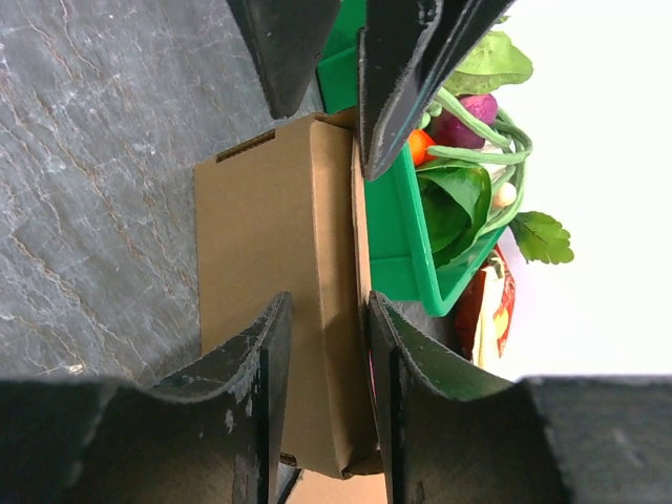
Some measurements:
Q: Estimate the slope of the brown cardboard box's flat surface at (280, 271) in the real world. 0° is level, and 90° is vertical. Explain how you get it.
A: Normal (right, down, forward): x=-0.63, y=0.02, z=-0.78
Up: x=0.84, y=-0.12, z=-0.53
Result: 83 deg
